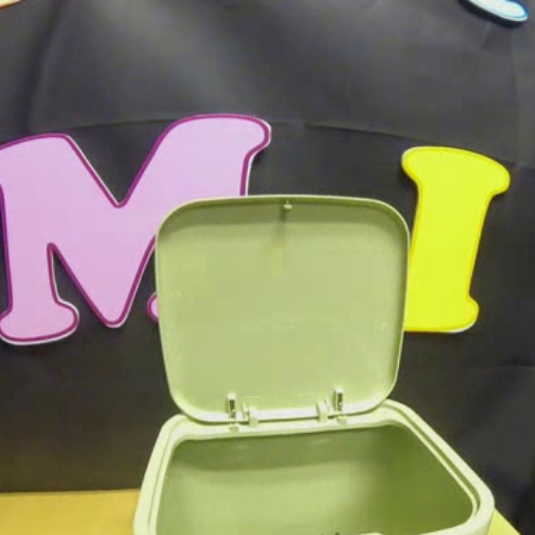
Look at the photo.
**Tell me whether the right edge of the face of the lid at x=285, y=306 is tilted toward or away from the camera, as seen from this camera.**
Away.

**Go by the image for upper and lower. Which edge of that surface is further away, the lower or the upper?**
Lower.

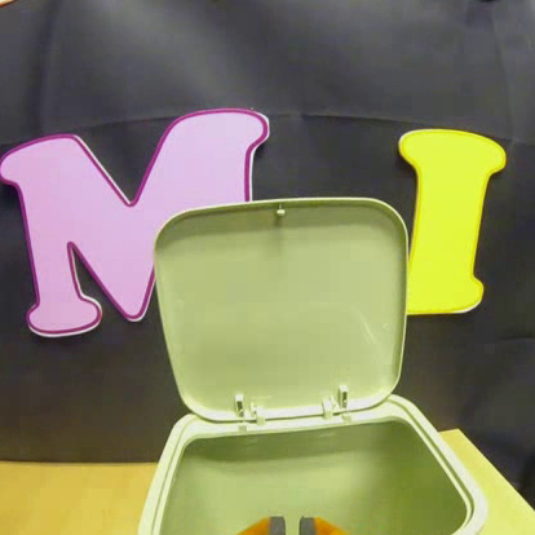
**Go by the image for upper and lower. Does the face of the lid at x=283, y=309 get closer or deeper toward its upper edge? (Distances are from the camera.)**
Closer.

